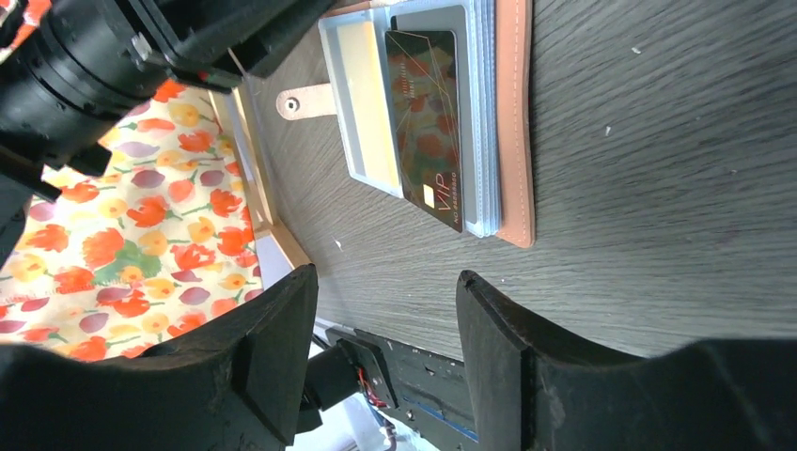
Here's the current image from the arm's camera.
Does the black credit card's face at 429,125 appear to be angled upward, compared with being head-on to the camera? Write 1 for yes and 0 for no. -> 0
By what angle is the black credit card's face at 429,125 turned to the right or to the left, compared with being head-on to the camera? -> left by 57°
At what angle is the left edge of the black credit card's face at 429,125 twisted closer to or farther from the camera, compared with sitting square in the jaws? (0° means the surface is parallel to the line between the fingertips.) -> farther by 59°
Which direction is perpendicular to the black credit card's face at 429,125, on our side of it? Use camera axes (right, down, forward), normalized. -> [-0.85, 0.33, -0.41]
